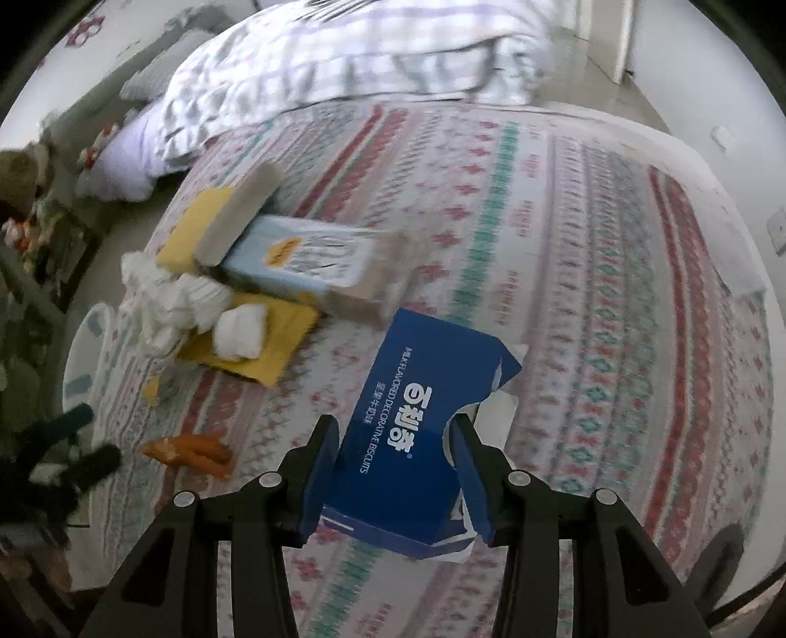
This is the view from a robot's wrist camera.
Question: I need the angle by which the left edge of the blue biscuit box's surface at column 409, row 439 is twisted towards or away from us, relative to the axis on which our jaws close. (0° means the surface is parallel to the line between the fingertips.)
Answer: Away by 1 degree.

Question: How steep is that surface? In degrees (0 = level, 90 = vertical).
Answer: 8 degrees.

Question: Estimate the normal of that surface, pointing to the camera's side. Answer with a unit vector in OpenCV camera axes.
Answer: (-0.02, -0.44, -0.90)

